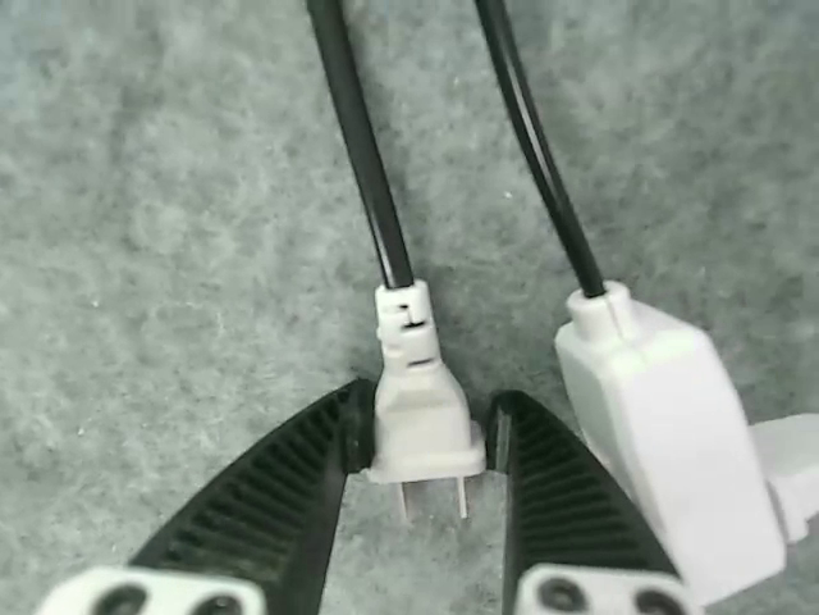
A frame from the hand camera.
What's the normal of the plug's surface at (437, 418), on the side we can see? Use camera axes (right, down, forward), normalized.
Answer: x=-0.10, y=0.29, z=-0.95
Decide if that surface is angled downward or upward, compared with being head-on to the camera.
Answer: down
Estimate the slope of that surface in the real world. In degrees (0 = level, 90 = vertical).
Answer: 4°
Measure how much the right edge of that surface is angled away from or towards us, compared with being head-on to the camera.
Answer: towards by 4°
